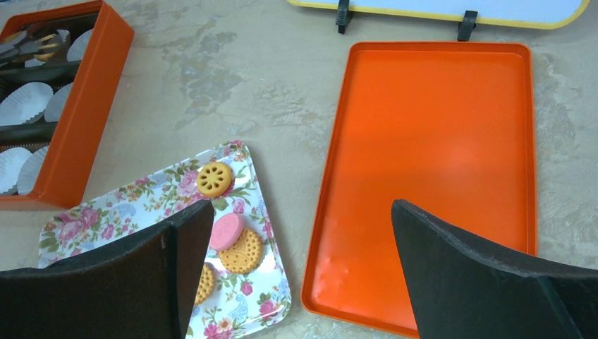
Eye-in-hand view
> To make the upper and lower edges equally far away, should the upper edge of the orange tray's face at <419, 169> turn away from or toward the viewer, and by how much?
Turn it 21 deg toward the viewer.
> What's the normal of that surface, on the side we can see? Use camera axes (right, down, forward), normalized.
(-0.24, -0.35, -0.90)
